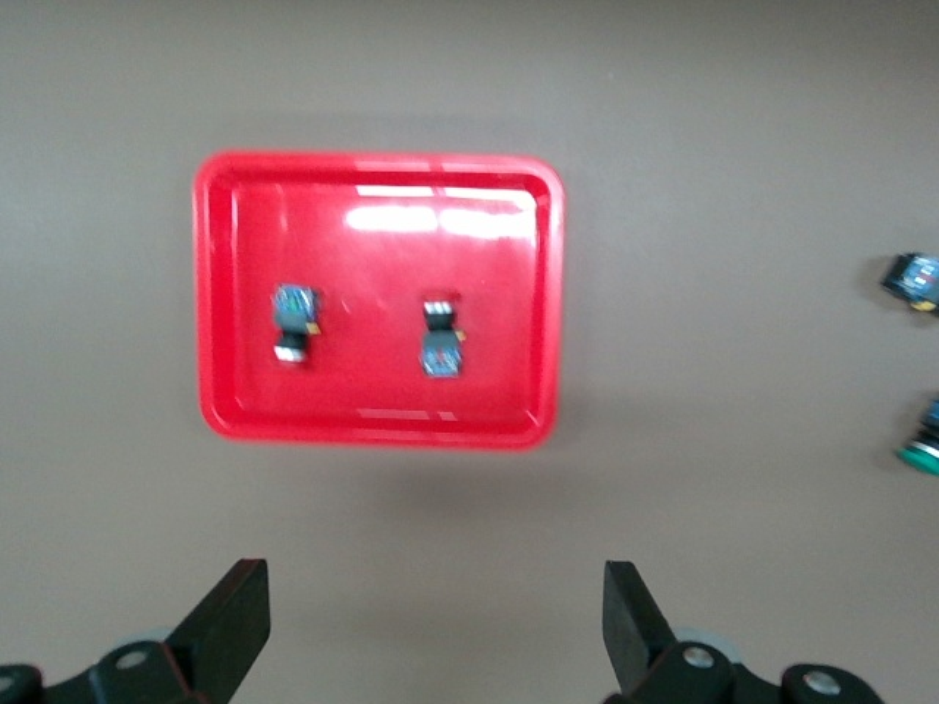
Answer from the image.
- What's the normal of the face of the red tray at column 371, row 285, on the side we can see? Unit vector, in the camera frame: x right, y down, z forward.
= [-0.04, 0.11, -0.99]
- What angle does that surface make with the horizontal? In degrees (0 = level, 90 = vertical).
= 0 degrees.
